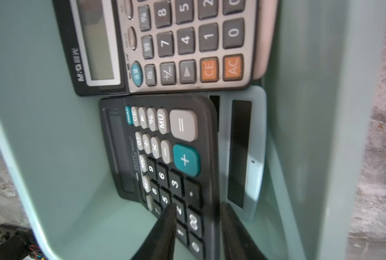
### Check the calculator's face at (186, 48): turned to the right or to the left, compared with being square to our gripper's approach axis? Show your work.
Normal (right, down, forward): x=-0.34, y=0.27, z=-0.90
Fingers: x=0.05, y=-0.46, z=0.89
Result: To the left.

